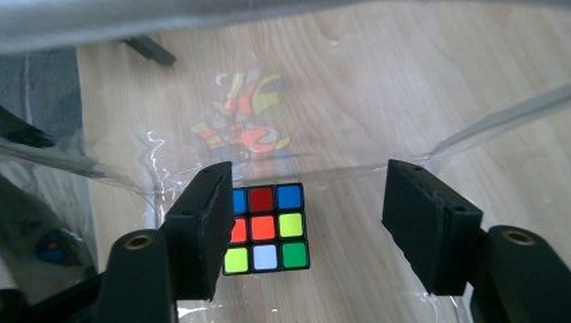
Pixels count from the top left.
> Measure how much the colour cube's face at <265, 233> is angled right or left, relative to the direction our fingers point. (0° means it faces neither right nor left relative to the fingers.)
2° left
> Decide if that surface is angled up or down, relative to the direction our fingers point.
up
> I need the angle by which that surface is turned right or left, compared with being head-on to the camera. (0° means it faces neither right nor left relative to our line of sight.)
5° left
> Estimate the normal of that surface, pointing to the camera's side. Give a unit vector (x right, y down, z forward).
(-0.03, -0.26, -0.97)
